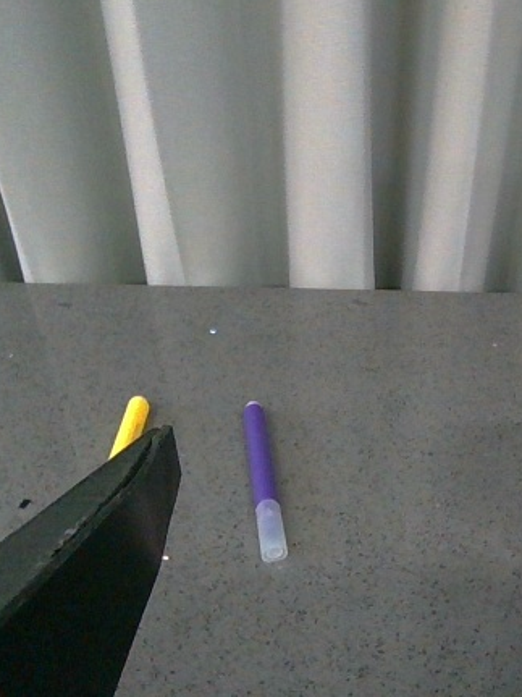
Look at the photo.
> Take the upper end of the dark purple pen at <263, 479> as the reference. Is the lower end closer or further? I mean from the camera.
Closer.
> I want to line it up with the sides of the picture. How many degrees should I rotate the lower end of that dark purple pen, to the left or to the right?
Turn it left by 8°.
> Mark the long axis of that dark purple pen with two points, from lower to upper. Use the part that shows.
<274, 561> and <251, 401>
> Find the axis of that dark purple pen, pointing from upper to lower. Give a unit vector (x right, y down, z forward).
(0.10, 0.58, -0.81)
